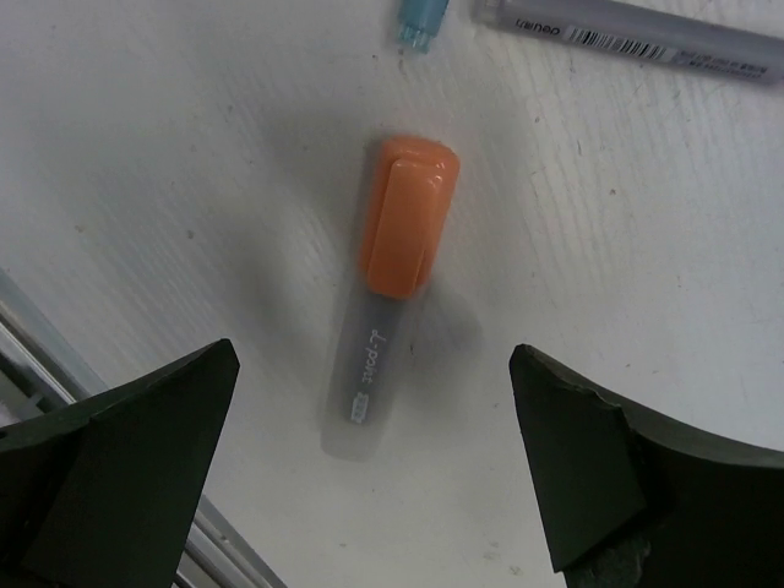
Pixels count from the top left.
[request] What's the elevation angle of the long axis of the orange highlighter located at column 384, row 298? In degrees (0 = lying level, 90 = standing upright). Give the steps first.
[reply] Ends: upper column 428, row 140; lower column 340, row 457
Axis, lower to upper (right, down, forward): x=0.23, y=-0.80, z=-0.56
Up: x=-0.05, y=0.42, z=-0.90
Result: 9°
